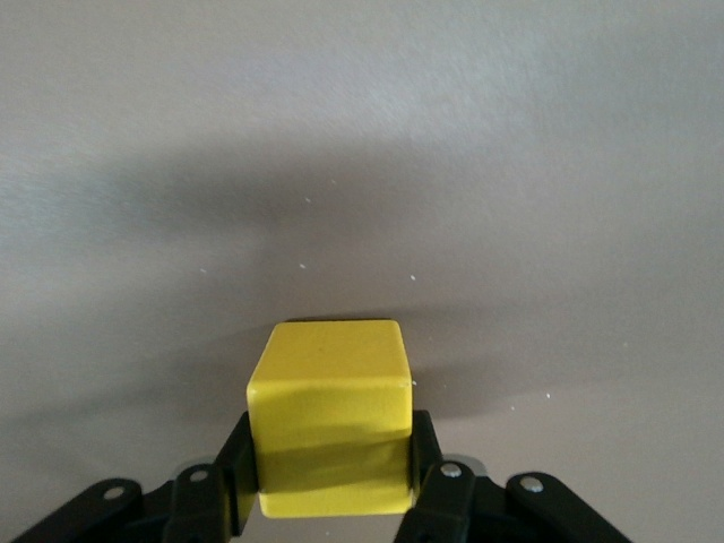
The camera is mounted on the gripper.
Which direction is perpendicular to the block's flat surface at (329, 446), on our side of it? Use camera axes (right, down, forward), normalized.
[0.00, 0.19, -0.98]
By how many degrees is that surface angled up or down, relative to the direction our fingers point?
Down by 5 deg.
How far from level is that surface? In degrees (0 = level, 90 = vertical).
4 deg.
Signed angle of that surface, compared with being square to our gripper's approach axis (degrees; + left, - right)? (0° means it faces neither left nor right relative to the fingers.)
1
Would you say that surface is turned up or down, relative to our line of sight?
Down.
